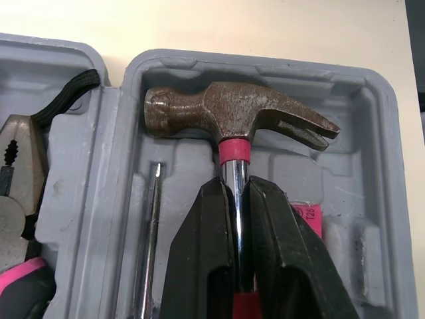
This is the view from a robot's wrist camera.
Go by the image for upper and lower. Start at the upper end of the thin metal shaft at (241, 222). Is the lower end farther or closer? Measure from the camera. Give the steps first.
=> Ends: lower (248, 292); upper (234, 160)
Axis, upper to lower (right, down, forward): [0.06, 0.89, -0.46]
Result: closer
